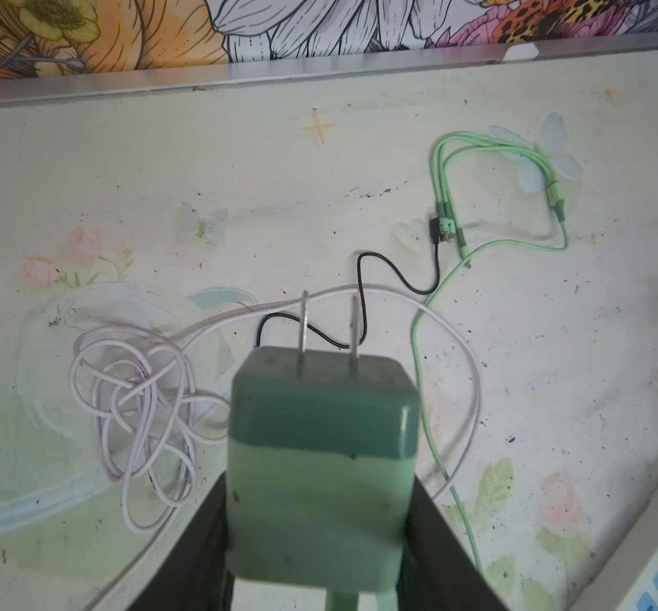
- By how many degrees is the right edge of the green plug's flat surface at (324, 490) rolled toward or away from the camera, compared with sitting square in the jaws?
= 0°
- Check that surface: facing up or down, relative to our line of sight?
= Down
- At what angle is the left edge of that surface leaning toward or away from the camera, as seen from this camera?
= 2° toward the camera
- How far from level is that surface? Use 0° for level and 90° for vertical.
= 22°
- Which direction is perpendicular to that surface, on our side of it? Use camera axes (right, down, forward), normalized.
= [0.05, 0.15, -0.99]
